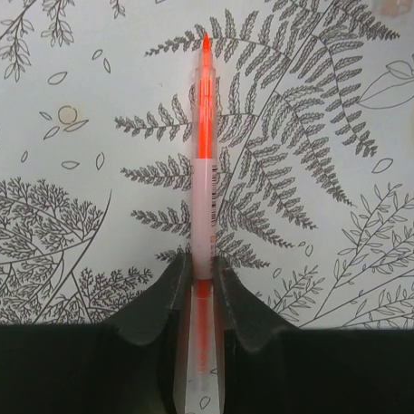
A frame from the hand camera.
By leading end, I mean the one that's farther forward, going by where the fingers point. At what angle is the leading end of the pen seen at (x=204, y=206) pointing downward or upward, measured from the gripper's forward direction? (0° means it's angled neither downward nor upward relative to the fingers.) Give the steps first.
Ends: upper (x=206, y=33); lower (x=202, y=372)
Axis, lower to upper (right, down, forward): (0.01, -0.99, -0.16)
Fingers: (0.00, -0.74, 0.67)
Result: Up by 51 deg
